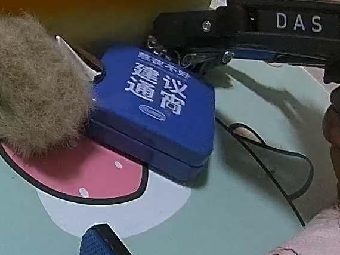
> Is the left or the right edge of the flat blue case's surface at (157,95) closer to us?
left
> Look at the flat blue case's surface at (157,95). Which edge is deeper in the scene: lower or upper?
upper
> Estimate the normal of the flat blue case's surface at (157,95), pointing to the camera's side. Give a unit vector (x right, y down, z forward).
(0.39, -0.65, -0.65)
